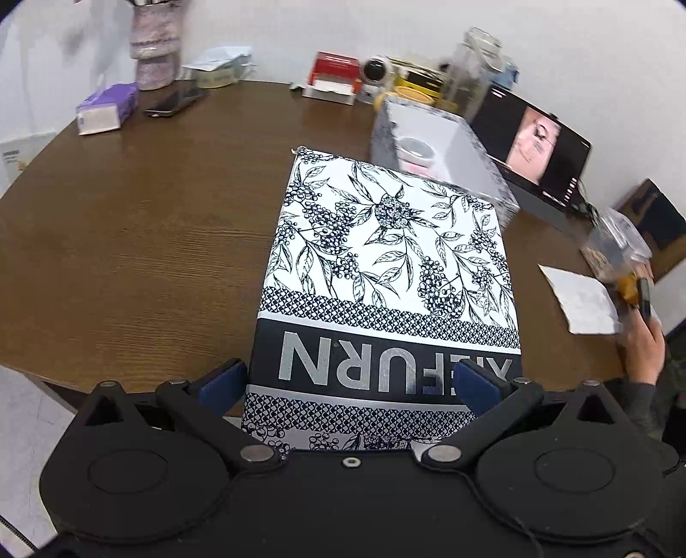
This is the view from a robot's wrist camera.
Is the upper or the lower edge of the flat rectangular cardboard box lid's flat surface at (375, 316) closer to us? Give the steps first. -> Normal (right, down, forward): [0.25, -0.46, -0.86]
Result: Lower.
